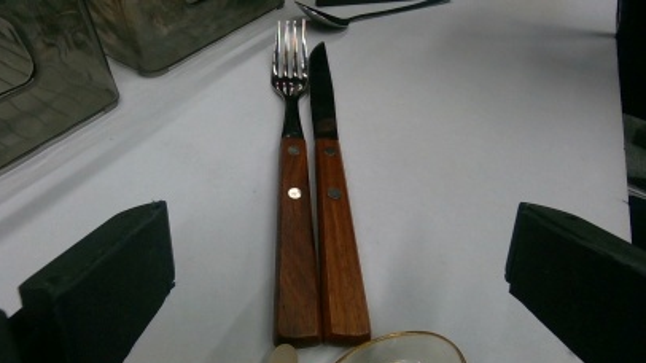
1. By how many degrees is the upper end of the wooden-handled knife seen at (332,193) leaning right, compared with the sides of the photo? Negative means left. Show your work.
Ends: upper (316,44); lower (348,344)
Result: -6
